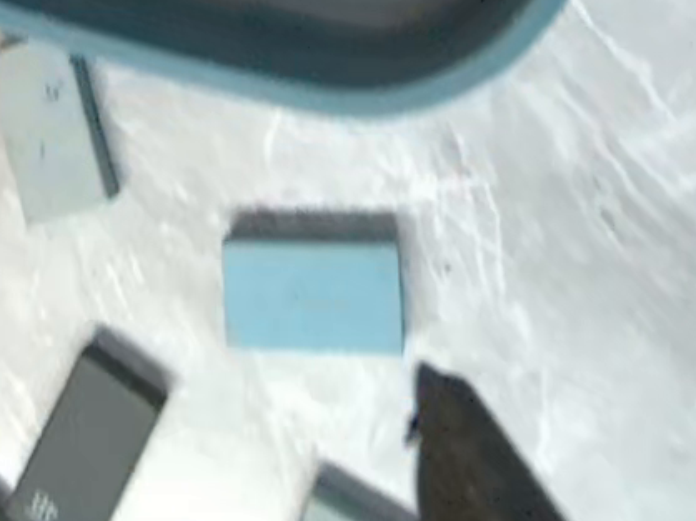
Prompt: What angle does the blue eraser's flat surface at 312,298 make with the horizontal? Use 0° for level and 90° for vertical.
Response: 1°.

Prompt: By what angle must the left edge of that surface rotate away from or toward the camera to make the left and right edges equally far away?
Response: Turn it 8° toward the camera.

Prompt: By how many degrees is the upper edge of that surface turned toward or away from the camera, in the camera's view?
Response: 15° toward.

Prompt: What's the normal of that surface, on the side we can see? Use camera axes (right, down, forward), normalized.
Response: (-0.10, 0.23, -0.97)

